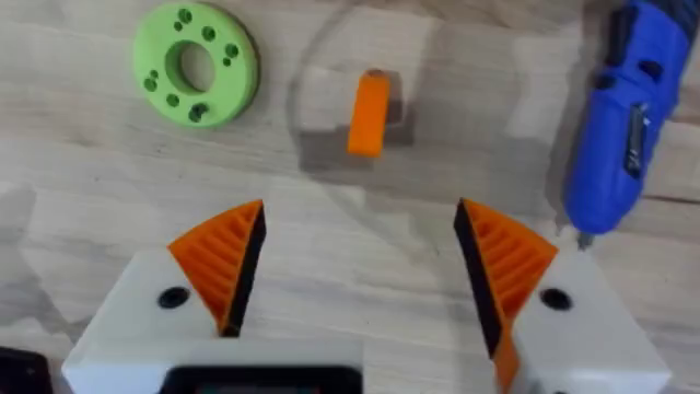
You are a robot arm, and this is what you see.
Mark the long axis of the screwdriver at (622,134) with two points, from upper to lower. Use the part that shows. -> (663,0) and (587,249)
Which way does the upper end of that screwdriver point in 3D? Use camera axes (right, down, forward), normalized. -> [0.11, -0.95, -0.30]
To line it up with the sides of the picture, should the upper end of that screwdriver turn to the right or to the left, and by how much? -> turn it 17 deg to the left
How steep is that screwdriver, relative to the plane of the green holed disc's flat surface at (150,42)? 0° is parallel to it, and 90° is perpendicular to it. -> 4 deg
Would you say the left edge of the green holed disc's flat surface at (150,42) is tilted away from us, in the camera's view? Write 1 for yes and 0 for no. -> 1
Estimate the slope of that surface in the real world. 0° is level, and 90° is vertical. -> 1 deg
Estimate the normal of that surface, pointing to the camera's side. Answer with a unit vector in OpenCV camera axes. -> [-0.09, 0.35, -0.93]
